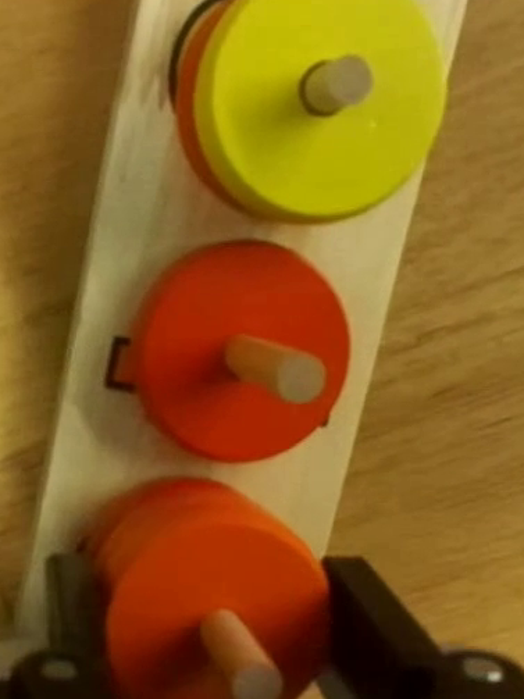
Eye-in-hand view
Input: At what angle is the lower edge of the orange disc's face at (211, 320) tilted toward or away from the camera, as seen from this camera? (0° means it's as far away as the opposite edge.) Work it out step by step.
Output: Normal (right, down, forward): (0.30, 0.05, -0.95)
Result: Away from the camera by 1 degree
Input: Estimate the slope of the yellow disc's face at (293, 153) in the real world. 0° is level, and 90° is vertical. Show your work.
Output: Normal (right, down, forward): (0.27, 0.08, -0.96)
Up: (0.29, 0.11, -0.95)
Result: 2 degrees
